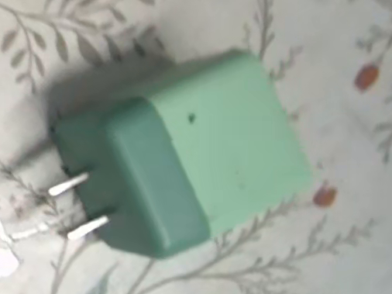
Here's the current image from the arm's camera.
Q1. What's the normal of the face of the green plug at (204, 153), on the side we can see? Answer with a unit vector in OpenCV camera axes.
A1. x=0.66, y=-0.02, z=-0.75

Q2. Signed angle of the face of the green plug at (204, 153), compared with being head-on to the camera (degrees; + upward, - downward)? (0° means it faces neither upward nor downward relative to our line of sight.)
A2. 1

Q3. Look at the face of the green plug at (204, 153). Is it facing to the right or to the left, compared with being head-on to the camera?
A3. right

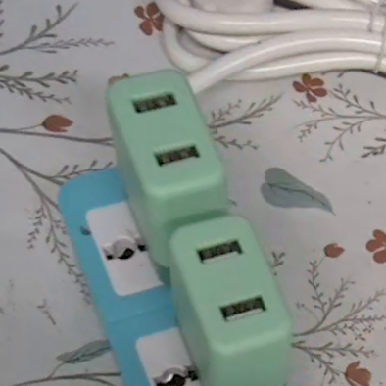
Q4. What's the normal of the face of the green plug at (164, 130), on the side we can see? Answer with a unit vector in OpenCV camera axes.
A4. x=-0.04, y=-0.62, z=-0.78

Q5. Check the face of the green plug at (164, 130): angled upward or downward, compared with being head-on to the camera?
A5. up

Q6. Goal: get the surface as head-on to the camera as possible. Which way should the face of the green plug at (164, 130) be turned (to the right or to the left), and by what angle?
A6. turn it right by 5 degrees

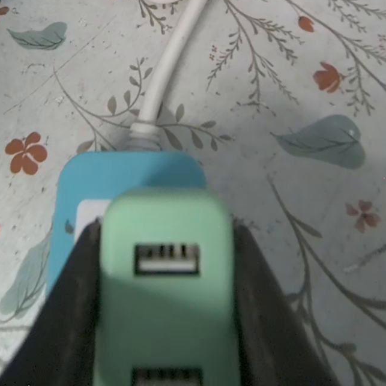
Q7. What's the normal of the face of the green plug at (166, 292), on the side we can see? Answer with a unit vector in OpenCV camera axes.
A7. x=0.04, y=0.10, z=-0.99

